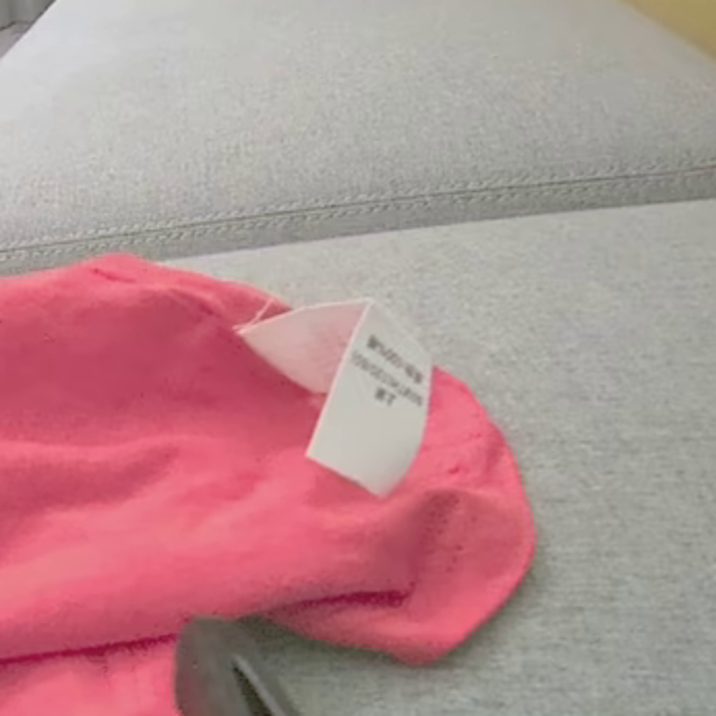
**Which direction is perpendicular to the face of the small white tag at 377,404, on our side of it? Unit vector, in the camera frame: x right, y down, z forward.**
(0.73, -0.24, -0.64)

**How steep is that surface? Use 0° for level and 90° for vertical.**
57°

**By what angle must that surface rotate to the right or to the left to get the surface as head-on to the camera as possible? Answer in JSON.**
{"turn": "left", "degrees": 49}

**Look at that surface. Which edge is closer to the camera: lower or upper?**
Lower

